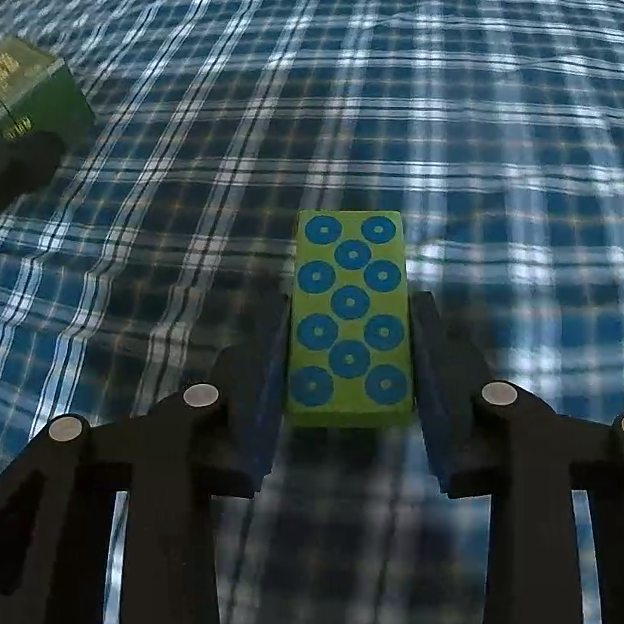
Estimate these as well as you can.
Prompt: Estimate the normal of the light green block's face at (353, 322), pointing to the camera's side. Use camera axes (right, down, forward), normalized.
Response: [-0.11, -0.42, -0.90]

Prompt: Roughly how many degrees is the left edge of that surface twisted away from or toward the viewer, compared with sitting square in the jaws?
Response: Away by 2°.

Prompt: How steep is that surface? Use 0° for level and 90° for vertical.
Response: 3°.

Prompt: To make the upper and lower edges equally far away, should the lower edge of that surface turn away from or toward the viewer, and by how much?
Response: Turn it away from the viewer by 24°.

